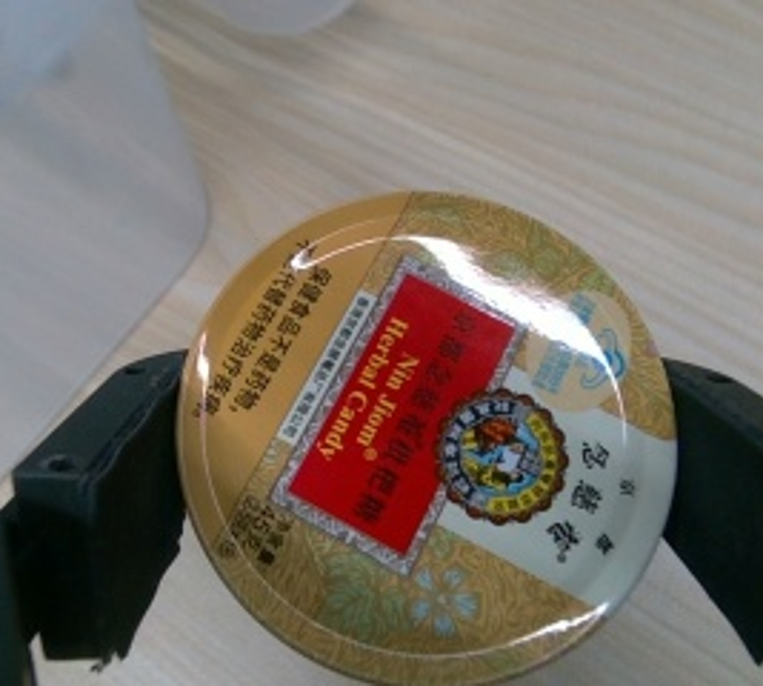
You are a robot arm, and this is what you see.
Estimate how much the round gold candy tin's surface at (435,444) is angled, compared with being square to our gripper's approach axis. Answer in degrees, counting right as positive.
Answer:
-2
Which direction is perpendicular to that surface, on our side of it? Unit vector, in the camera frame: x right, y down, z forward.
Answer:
[0.02, -0.23, -0.97]
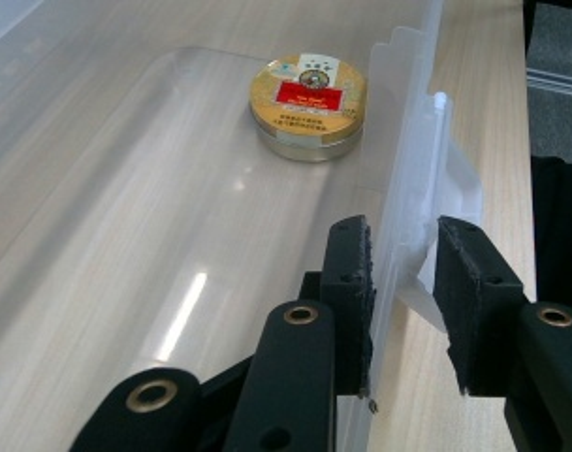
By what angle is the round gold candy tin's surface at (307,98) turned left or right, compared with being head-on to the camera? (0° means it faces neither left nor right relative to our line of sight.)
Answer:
1 deg left
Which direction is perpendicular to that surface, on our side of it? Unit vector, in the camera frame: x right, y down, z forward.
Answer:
[-0.07, -0.49, -0.87]
